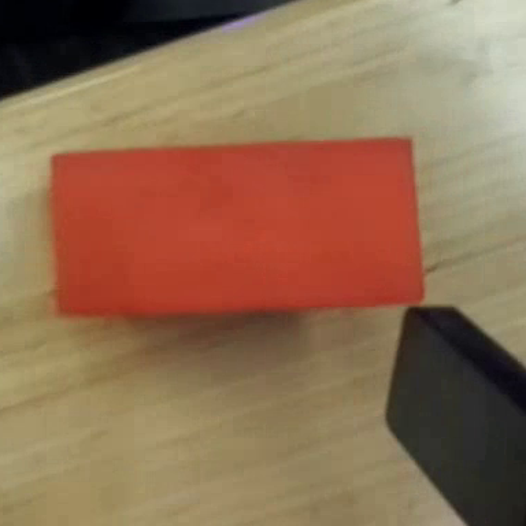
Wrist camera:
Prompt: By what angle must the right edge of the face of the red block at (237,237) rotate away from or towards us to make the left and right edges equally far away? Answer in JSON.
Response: {"turn": "towards", "degrees": 14}

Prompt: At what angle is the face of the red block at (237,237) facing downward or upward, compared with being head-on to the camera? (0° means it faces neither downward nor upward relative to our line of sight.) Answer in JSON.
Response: {"direction": "up", "degrees": 6}

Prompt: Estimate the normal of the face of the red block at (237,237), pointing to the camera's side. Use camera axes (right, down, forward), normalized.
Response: (0.25, -0.08, -0.96)

